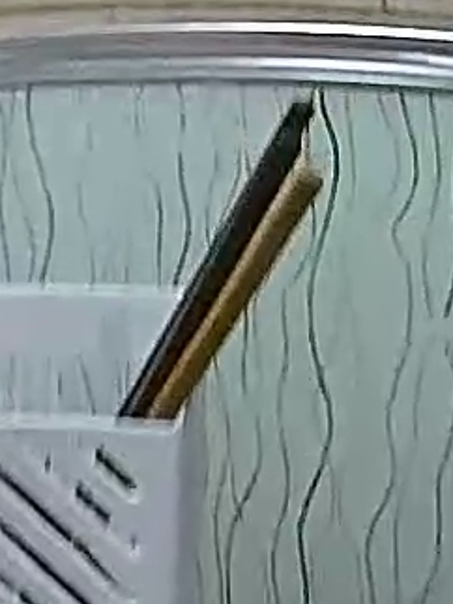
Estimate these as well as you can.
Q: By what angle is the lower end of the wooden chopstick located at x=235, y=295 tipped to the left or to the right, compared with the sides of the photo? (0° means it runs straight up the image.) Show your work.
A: Ends: lower x=156, y=423; upper x=314, y=169
Result: to the left by 32 degrees
